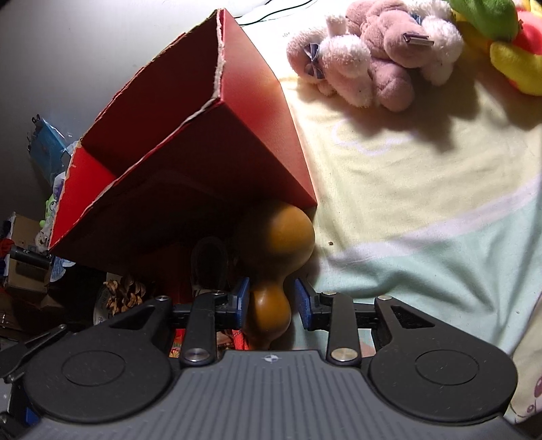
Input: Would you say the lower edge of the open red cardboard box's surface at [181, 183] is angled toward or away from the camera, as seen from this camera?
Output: Away from the camera.
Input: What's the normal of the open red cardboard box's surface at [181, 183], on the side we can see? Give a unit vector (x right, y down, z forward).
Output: (0.15, 0.87, -0.47)
